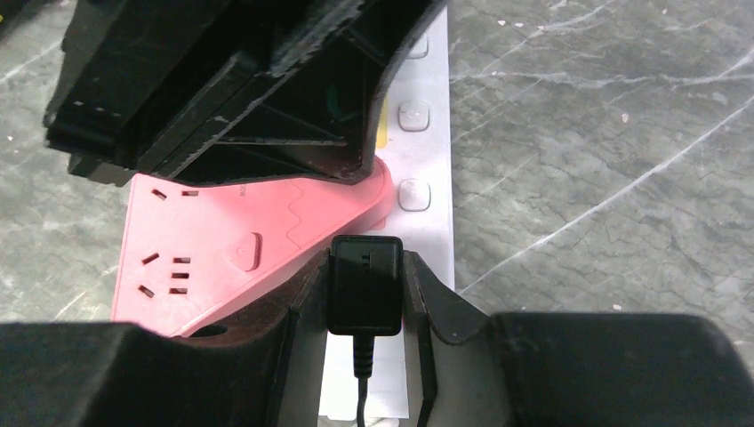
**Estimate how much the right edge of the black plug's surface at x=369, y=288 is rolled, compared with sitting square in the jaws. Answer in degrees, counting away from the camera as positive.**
1

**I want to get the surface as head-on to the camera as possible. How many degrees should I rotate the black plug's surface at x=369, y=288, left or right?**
Turn it right by 1 degree

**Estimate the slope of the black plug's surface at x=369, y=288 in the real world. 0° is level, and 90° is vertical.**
5 degrees

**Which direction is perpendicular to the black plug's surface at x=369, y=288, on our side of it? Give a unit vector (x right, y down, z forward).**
(-0.01, -0.21, -0.98)

